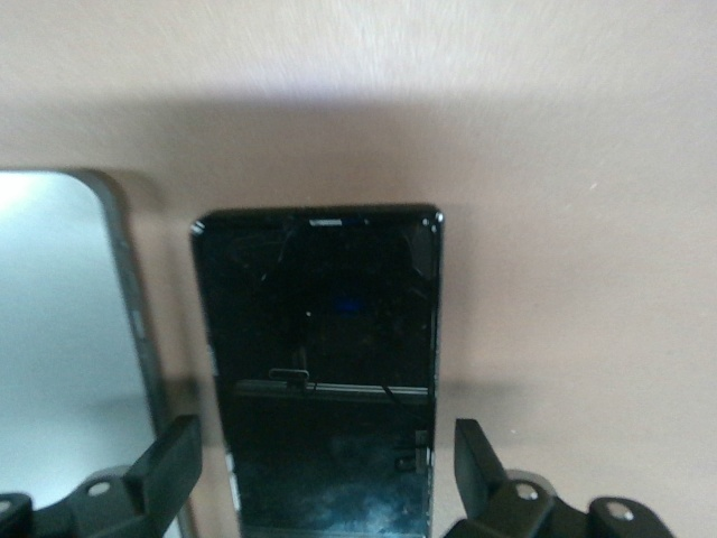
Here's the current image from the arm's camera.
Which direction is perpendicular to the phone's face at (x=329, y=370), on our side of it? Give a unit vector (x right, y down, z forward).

(-0.02, 0.33, -0.94)

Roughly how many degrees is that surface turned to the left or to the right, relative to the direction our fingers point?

2 degrees to the left

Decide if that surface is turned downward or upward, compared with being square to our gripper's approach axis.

Downward

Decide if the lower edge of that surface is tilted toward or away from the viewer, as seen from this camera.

Away from the viewer

